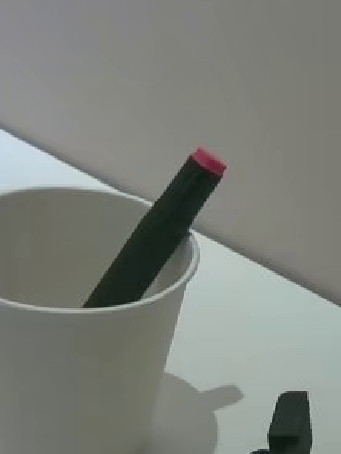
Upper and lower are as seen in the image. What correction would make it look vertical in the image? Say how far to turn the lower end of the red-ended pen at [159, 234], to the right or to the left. Turn it 35 degrees right.
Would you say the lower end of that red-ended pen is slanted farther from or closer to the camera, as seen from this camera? Farther.
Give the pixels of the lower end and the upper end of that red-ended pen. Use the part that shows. [102, 317] and [214, 156]
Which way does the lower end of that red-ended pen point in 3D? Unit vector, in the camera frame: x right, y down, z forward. x=-0.54, y=0.81, z=0.22
